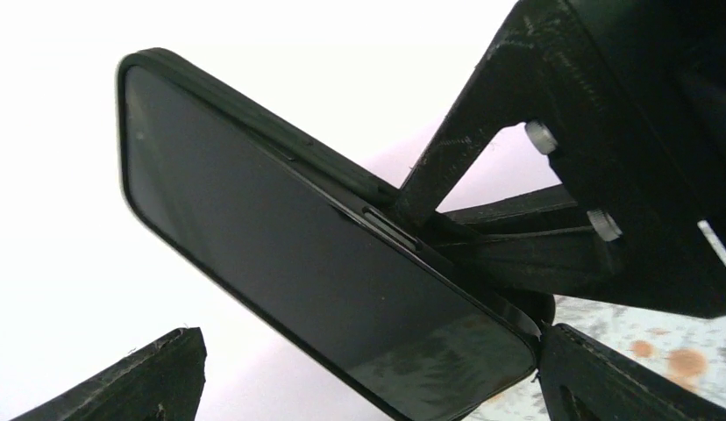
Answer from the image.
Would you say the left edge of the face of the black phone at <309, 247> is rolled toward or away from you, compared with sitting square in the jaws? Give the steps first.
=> Normal (right, down, forward): x=-0.43, y=0.47, z=-0.77
Line between the fingertips: x=1.00, y=-0.01, z=-0.02
Result: away from me
